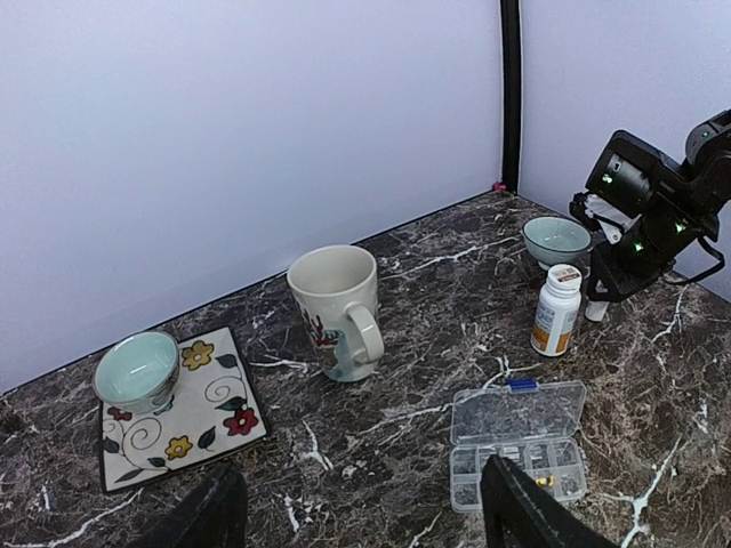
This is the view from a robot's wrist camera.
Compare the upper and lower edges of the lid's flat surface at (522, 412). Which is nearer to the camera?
upper
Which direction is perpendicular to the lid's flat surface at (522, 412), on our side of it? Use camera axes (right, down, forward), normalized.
x=-0.16, y=0.60, z=-0.79
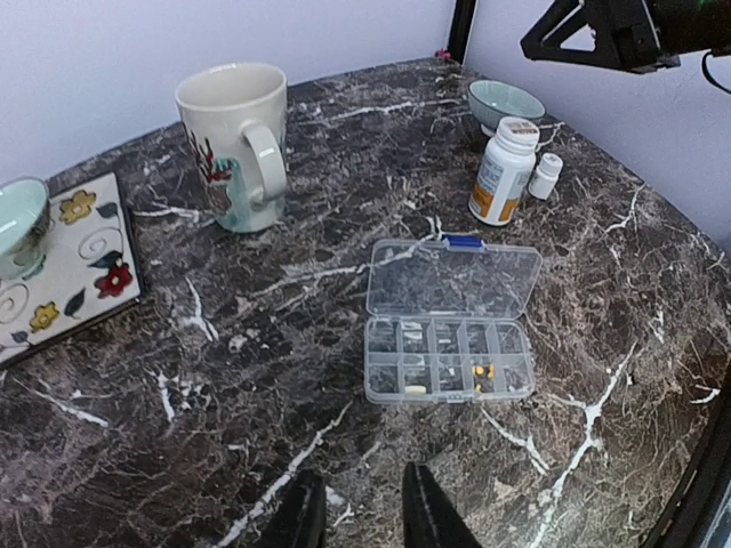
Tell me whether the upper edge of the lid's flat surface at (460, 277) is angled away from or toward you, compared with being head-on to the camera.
toward
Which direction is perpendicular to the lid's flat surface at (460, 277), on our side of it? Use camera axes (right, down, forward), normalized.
x=-0.02, y=0.76, z=-0.65
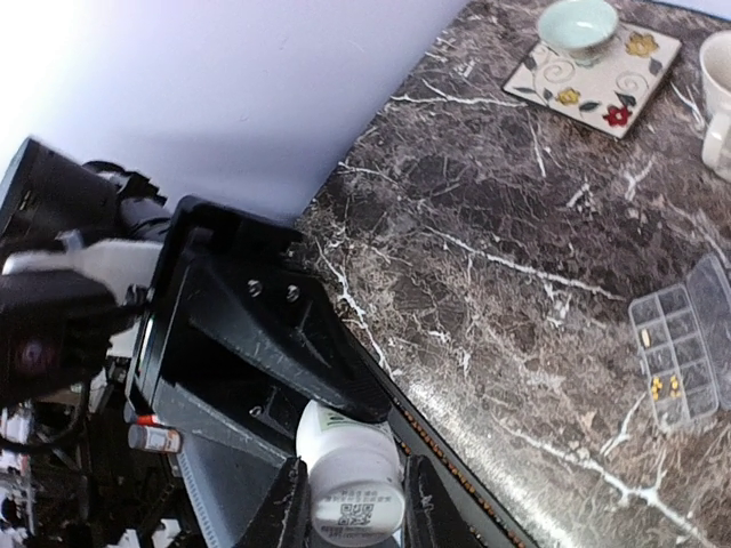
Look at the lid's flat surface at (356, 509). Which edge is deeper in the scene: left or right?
right
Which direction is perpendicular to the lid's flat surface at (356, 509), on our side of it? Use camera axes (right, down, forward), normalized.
x=0.19, y=0.04, z=-0.98
